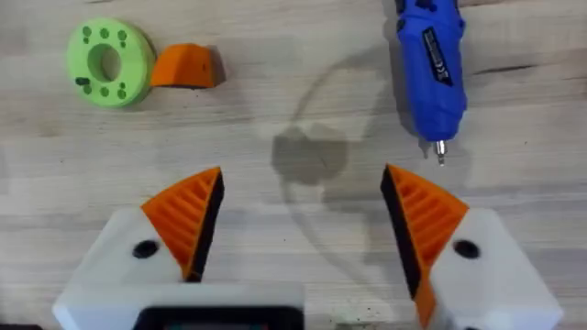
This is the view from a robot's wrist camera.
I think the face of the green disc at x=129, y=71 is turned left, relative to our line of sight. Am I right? Yep.
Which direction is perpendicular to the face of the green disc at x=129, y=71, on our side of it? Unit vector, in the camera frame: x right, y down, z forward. [-0.15, 0.20, -0.97]
